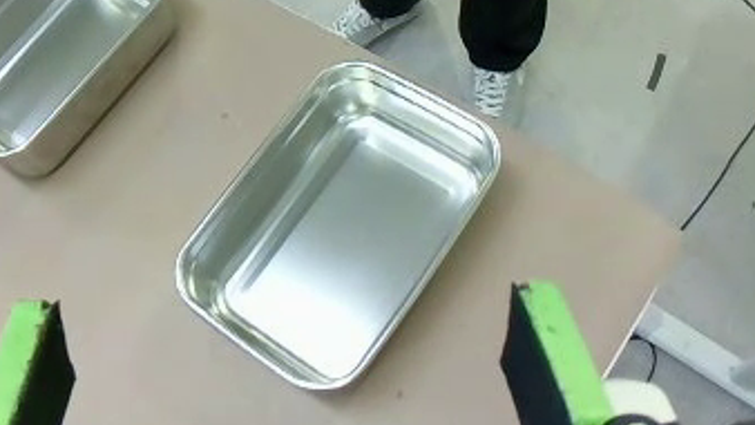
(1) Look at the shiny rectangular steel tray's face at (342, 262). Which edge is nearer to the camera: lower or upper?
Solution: The lower edge
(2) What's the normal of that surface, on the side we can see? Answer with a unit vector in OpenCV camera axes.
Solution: x=-0.07, y=-0.36, z=-0.93
